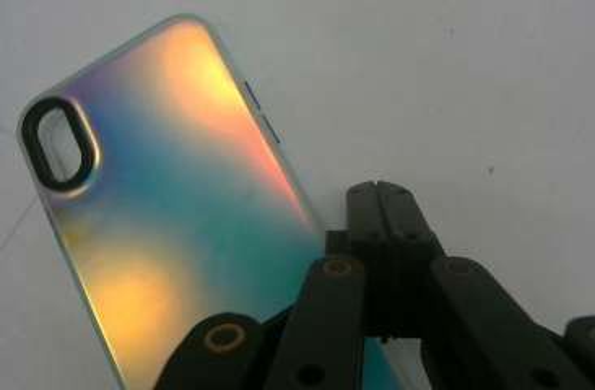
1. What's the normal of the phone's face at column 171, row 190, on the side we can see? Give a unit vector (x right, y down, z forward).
x=-0.19, y=-0.10, z=-0.98
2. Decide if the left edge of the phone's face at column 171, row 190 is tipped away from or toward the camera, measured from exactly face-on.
Away
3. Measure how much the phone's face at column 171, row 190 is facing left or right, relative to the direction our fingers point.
Left by 4 degrees
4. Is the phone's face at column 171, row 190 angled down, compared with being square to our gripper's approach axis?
No
